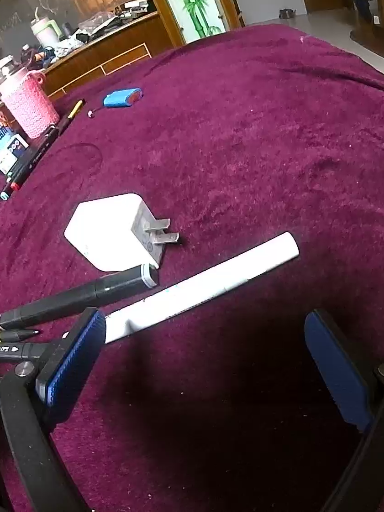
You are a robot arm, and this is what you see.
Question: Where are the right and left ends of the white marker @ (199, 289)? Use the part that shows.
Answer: (295, 241) and (101, 332)

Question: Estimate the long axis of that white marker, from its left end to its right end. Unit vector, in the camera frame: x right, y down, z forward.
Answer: [0.89, -0.44, -0.10]

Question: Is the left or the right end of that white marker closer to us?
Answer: the right end

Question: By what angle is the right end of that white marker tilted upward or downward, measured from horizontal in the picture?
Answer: upward by 25°

